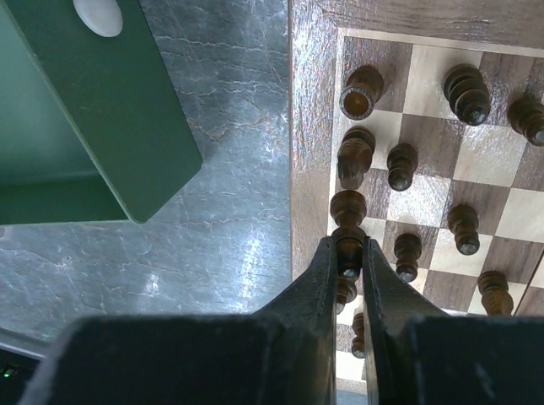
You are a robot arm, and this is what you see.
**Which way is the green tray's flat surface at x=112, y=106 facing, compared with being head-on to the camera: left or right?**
right

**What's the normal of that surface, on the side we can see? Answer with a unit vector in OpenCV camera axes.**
(0.90, -0.07, -0.43)

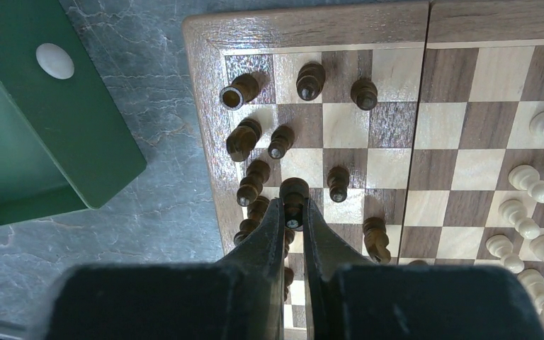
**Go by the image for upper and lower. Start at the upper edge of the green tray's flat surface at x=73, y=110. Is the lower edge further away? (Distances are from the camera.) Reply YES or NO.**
NO

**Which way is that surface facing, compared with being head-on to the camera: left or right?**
right

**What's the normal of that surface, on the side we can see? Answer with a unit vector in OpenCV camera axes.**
(0.92, -0.21, -0.32)

